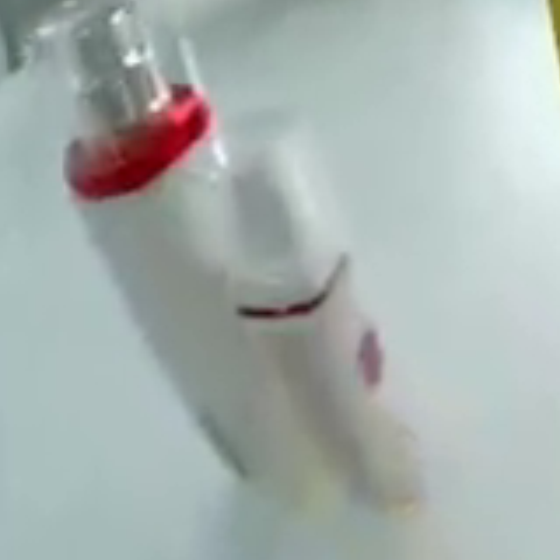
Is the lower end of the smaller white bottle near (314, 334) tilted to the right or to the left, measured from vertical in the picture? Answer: right
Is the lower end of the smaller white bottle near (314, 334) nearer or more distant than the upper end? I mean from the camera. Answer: more distant
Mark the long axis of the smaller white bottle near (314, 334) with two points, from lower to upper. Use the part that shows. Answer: (392, 513) and (253, 150)
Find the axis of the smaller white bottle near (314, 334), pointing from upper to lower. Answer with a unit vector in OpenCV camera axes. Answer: (0.33, 0.82, 0.47)
